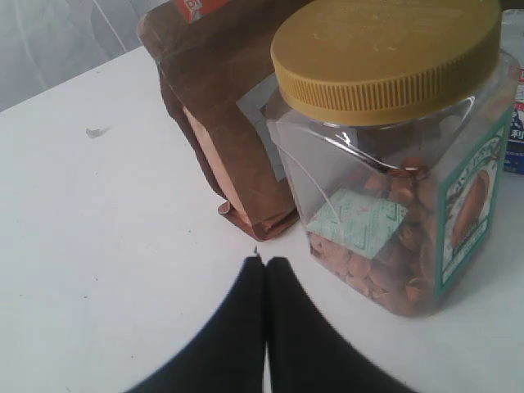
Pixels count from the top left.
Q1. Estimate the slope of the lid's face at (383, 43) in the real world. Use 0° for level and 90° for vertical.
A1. 1°

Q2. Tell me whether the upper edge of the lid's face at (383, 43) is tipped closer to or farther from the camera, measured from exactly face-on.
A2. farther

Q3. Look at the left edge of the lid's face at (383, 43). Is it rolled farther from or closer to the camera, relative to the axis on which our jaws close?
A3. farther

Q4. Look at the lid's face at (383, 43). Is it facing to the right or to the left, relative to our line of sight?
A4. left

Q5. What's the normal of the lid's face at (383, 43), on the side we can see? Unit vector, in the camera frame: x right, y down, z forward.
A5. (-0.26, -0.67, -0.69)

